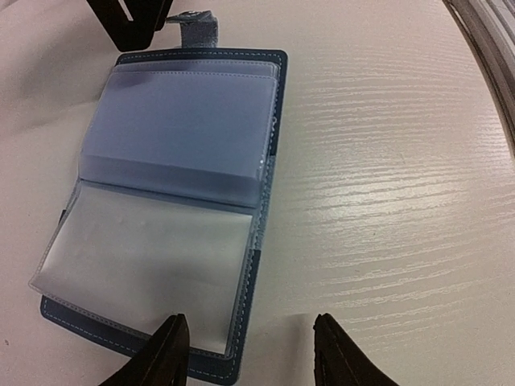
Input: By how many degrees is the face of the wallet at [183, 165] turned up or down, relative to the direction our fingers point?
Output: up by 36 deg
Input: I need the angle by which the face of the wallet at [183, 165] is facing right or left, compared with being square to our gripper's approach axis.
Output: left by 7 deg
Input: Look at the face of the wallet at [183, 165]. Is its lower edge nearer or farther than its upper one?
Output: nearer
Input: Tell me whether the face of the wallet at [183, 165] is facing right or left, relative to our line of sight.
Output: left
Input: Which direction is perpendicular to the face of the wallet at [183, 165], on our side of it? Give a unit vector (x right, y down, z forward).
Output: x=-0.08, y=-0.17, z=-0.98
